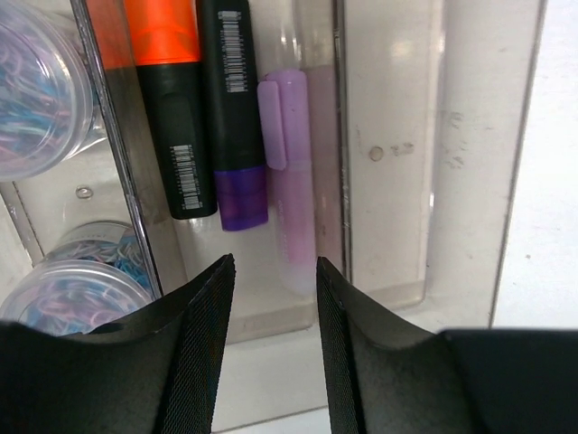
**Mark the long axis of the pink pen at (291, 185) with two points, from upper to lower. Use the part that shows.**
(283, 69) and (300, 295)

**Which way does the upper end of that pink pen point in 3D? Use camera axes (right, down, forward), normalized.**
[-0.07, -0.90, -0.43]

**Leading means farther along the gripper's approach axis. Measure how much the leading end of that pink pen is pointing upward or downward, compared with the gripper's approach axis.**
Upward by 66 degrees.

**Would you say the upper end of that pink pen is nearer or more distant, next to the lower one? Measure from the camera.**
Nearer.

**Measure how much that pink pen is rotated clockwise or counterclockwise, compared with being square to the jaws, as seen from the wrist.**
Counterclockwise by 5 degrees.

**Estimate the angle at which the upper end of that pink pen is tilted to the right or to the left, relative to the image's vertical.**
To the left by 4 degrees.

